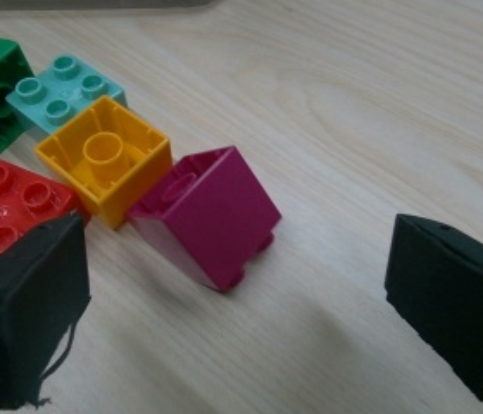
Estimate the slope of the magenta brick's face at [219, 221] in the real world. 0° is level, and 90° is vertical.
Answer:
43 degrees
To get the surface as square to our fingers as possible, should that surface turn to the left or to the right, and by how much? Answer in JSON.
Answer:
{"turn": "left", "degrees": 31}
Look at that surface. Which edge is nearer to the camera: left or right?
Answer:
The left edge
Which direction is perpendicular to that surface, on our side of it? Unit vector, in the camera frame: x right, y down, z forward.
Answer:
x=0.59, y=0.06, z=-0.81
